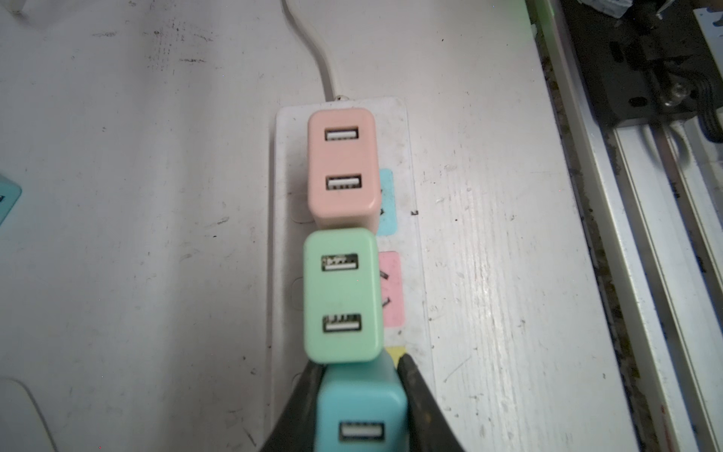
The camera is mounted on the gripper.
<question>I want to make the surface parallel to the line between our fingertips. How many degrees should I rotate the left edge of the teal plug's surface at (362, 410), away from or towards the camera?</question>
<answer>Turn it 2 degrees towards the camera.</answer>
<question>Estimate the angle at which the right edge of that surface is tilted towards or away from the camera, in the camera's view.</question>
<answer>1 degree towards the camera.</answer>
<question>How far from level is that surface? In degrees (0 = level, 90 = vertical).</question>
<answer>5 degrees.</answer>
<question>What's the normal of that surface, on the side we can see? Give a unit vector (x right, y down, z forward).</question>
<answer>[-0.03, -0.11, -0.99]</answer>
